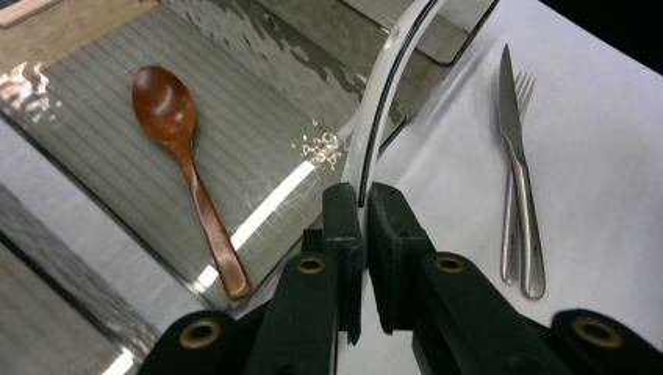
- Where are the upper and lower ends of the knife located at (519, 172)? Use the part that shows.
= (498, 48) and (540, 299)
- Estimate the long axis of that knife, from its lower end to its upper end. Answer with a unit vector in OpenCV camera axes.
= [0.02, -0.95, 0.31]
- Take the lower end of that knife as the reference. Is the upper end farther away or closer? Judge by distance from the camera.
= farther away
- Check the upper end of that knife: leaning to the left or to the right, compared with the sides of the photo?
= left
